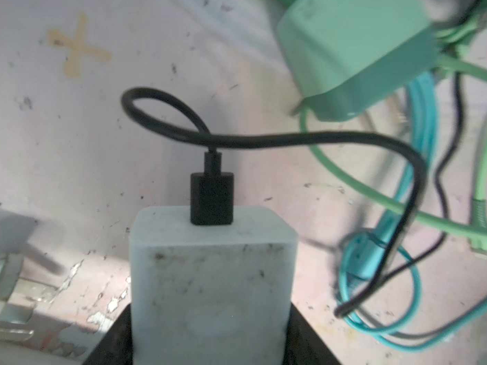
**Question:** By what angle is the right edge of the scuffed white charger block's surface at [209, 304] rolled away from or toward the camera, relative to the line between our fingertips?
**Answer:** away by 5°

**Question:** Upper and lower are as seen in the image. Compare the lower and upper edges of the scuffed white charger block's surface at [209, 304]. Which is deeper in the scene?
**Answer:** lower

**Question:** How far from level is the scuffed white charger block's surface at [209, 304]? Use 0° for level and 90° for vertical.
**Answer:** 4°

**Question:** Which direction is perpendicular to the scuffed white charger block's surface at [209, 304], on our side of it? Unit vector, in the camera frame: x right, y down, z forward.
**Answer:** x=0.24, y=0.22, z=-0.94

